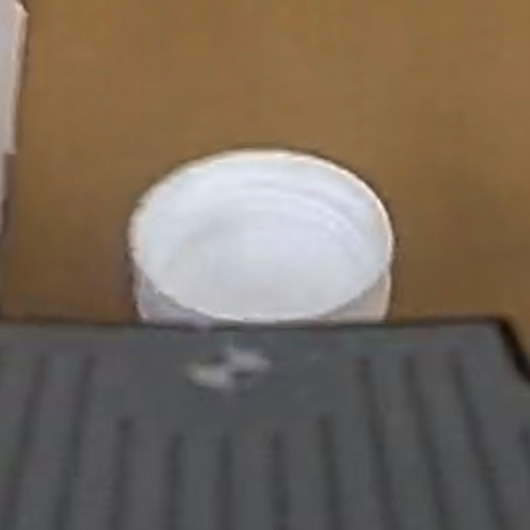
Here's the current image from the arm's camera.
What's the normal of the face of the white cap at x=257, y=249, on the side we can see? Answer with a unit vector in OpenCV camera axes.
[0.08, -0.48, -0.87]

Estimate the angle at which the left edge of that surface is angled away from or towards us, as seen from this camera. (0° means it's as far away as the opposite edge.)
Towards by 5°.

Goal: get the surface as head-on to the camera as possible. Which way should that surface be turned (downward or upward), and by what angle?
Turn it down by 30°.

